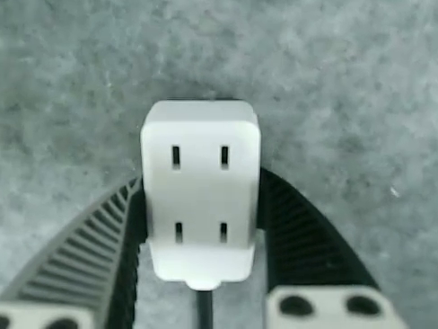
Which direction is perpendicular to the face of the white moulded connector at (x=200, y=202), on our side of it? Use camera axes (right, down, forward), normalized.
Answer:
x=-0.04, y=0.46, z=-0.89
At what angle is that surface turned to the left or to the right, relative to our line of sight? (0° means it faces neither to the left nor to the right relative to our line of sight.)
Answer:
Left by 6 degrees.
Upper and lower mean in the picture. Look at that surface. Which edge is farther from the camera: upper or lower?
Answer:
Lower.
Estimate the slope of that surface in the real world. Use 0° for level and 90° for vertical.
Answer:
3 degrees.
